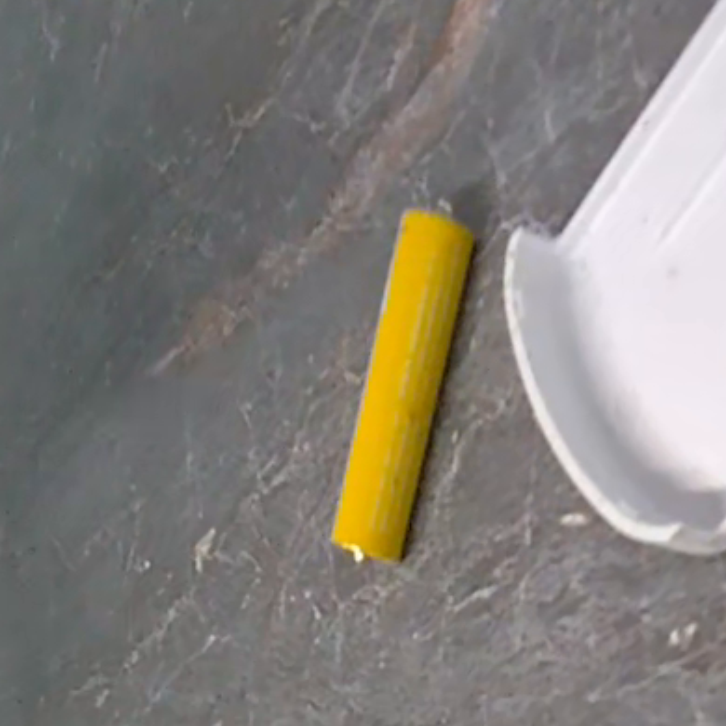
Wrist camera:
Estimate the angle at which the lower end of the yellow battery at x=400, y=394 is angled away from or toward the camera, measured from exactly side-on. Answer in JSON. {"direction": "toward", "degrees": 6}
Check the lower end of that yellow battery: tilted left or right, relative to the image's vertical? Left
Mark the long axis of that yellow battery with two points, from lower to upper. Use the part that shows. x=362, y=559 and x=442, y=213
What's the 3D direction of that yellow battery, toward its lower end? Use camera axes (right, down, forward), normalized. x=-0.26, y=0.96, z=-0.12
